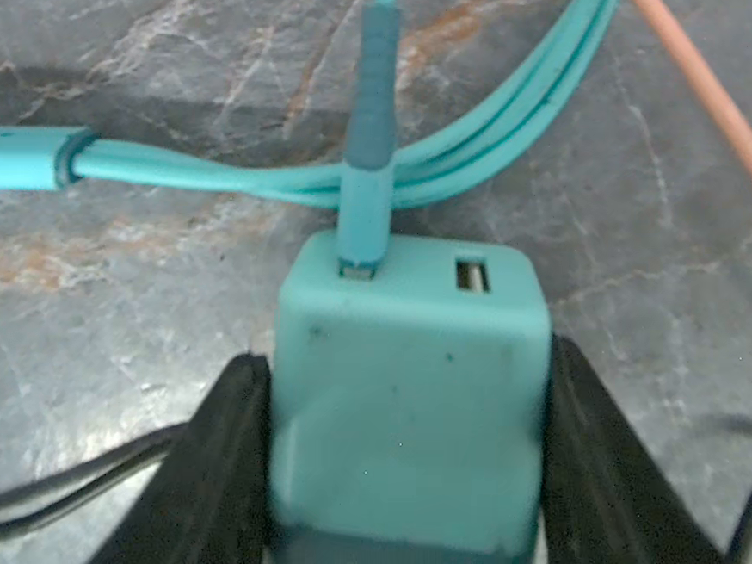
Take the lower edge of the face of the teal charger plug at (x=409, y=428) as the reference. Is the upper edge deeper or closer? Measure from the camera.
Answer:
closer
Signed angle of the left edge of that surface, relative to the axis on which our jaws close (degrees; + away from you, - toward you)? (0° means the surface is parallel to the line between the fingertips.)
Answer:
2
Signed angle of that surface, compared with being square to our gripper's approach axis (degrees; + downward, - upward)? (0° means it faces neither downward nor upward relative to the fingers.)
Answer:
-31
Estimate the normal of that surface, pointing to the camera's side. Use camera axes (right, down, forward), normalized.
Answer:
x=-0.07, y=0.30, z=-0.95
